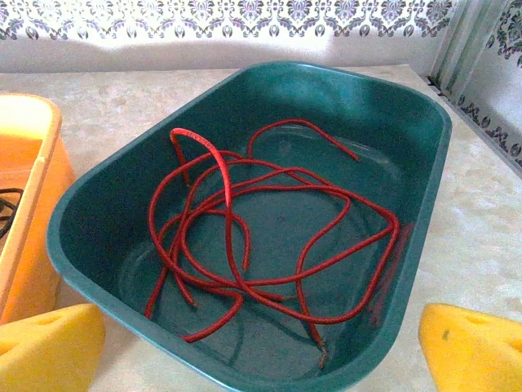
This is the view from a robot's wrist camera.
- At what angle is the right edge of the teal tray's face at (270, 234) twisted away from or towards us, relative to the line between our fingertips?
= away from us by 1 deg
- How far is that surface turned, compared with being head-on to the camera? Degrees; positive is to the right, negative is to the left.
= 3
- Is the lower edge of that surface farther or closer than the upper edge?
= closer
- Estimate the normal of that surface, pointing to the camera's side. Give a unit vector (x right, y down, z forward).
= [0.01, -0.69, -0.72]
